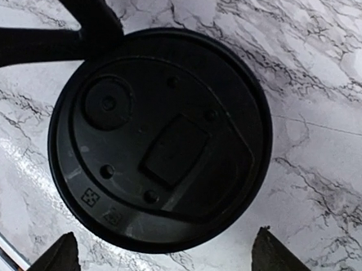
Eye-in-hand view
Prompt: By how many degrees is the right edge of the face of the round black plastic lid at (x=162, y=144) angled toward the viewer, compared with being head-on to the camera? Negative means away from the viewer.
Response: 5

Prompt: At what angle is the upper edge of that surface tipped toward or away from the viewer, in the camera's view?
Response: 2 deg away

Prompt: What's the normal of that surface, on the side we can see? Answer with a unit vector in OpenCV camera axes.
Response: x=-0.02, y=-0.06, z=-1.00

